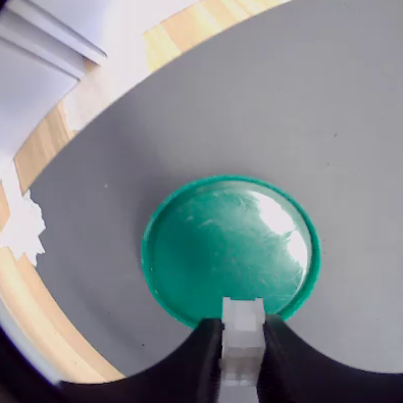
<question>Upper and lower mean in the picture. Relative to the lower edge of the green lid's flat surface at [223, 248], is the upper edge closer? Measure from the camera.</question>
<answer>Yep</answer>
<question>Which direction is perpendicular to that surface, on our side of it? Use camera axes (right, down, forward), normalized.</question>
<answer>(-0.13, 0.09, -0.99)</answer>
